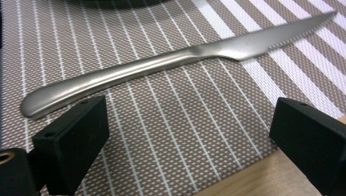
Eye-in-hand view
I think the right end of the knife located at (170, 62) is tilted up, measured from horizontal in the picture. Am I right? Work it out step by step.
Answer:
Ends: right (336, 19); left (16, 102)
Result: yep
